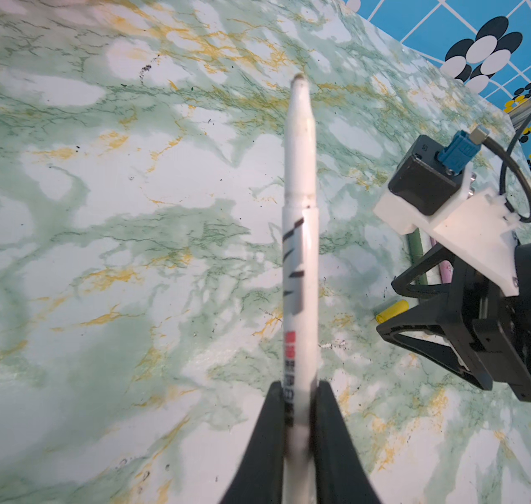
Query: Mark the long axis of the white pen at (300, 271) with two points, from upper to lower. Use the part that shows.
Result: (302, 74) and (298, 503)
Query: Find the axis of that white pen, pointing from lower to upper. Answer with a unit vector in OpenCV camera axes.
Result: x=-0.01, y=-0.99, z=-0.15
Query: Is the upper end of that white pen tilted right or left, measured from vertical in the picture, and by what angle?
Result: 0 degrees
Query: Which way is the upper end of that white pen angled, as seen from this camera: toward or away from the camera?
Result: Toward
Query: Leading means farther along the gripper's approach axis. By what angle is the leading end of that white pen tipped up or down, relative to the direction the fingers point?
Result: Up by 69 degrees
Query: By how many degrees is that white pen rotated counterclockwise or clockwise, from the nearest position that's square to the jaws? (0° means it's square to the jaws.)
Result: Clockwise by 1 degree
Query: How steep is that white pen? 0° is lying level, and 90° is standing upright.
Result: 24 degrees
